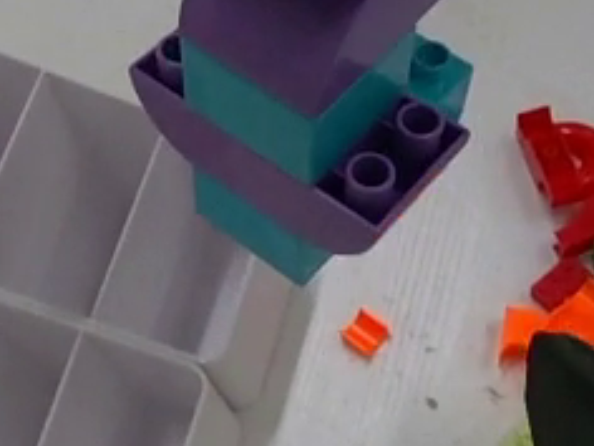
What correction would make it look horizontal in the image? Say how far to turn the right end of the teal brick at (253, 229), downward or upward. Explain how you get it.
Ends: right (317, 275); left (189, 183)
Result: Turn it up by 36 degrees

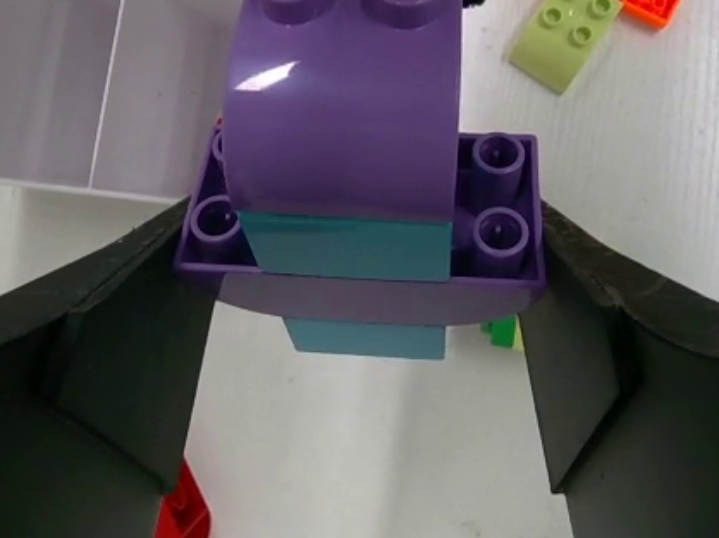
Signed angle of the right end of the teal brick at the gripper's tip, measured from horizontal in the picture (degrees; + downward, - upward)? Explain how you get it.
Ends: right (445, 344); left (282, 334)
Result: 3

